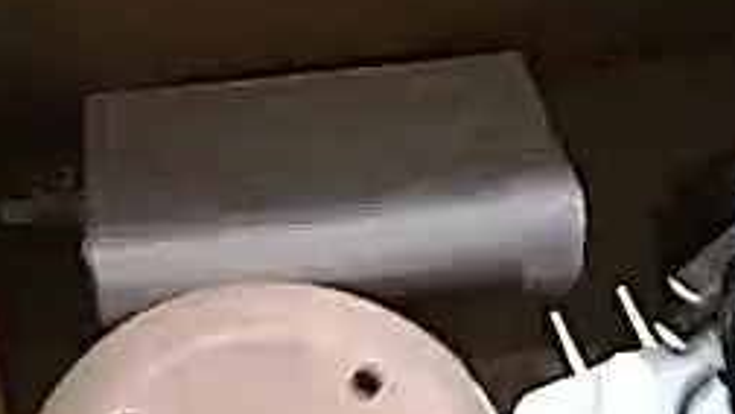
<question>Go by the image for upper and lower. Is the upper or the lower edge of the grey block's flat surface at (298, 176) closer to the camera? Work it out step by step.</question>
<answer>Normal (right, down, forward): (0.02, -0.65, -0.76)
Result: the lower edge</answer>
